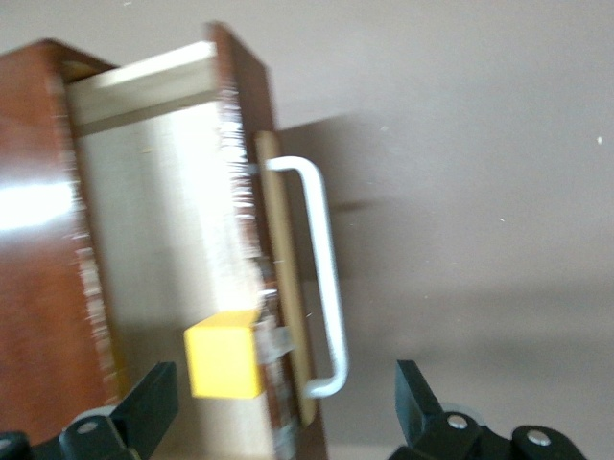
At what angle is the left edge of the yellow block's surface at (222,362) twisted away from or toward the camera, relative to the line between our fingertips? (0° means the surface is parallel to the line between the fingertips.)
18 degrees away from the camera
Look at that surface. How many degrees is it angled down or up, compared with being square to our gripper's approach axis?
3 degrees up
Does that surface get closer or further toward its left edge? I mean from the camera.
Further
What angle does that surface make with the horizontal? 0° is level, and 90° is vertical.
4 degrees
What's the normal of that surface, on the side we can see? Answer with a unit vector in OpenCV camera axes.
[-0.32, 0.03, -0.95]
